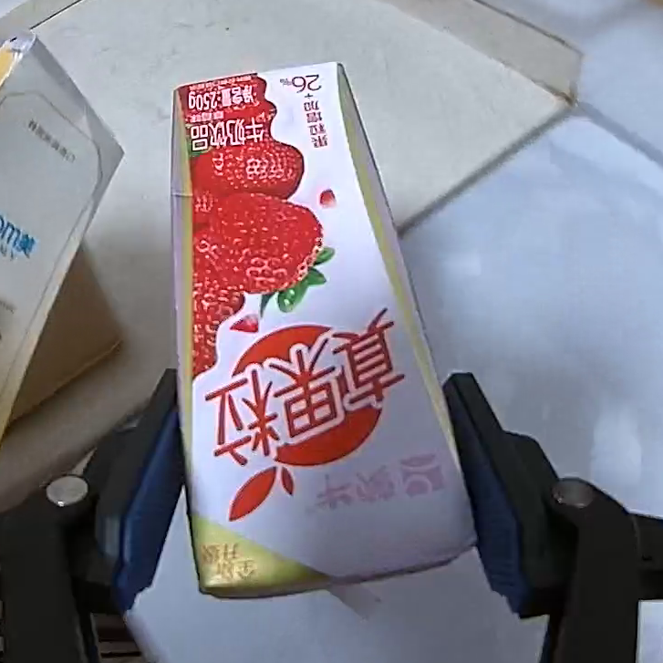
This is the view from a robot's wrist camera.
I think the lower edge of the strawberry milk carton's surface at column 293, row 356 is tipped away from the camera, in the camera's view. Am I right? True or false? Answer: false
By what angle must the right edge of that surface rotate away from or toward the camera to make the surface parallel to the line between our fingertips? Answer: turn it away from the camera by 4°
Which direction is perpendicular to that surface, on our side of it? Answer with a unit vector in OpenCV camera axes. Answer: x=-0.04, y=-0.43, z=-0.90
